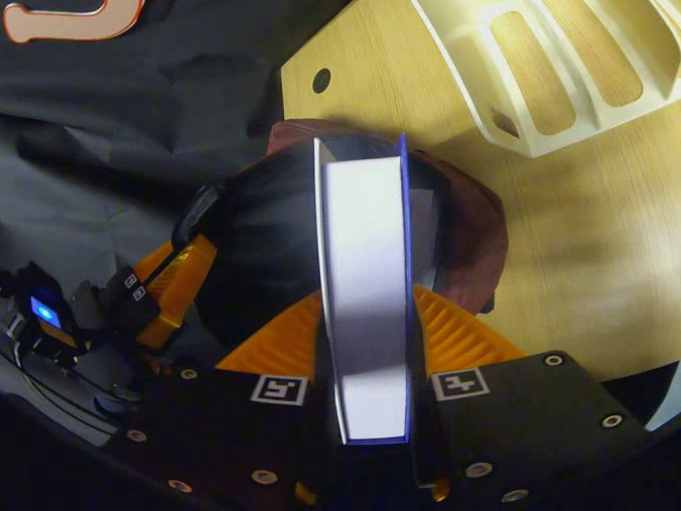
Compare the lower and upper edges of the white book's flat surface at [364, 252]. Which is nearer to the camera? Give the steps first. Normal (right, down, forward): x=-0.16, y=0.23, z=-0.96
Result: the upper edge
